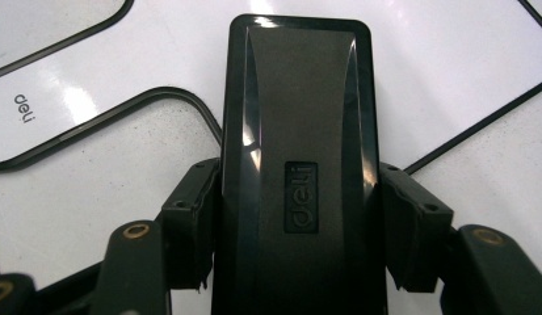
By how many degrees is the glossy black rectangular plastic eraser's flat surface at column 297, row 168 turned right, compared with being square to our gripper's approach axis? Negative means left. -1
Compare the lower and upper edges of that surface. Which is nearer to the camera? lower
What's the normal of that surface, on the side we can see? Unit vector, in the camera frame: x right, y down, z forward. (0.02, -0.18, -0.98)
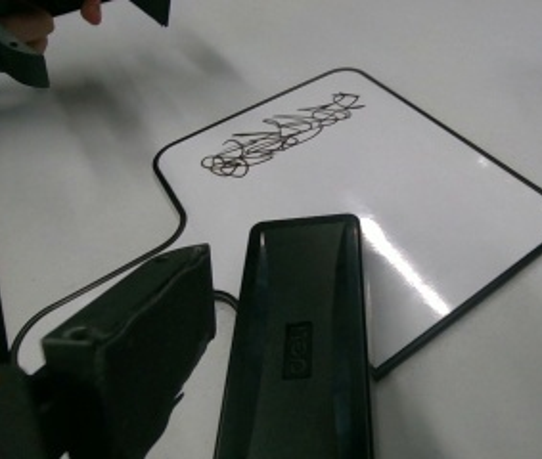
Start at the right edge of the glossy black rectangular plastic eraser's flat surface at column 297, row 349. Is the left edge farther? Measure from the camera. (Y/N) Y
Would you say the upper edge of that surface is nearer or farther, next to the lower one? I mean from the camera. farther
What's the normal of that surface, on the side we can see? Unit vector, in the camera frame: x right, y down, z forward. (-0.26, -0.63, -0.73)
